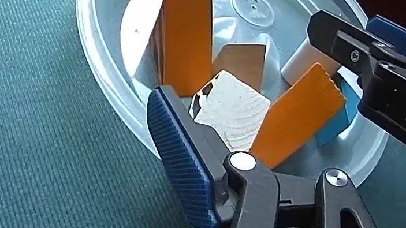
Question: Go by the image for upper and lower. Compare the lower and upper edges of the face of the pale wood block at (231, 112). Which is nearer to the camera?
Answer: lower

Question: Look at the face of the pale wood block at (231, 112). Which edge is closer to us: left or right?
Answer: left

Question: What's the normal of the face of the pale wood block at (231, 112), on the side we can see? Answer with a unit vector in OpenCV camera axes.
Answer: [0.38, -0.22, -0.90]

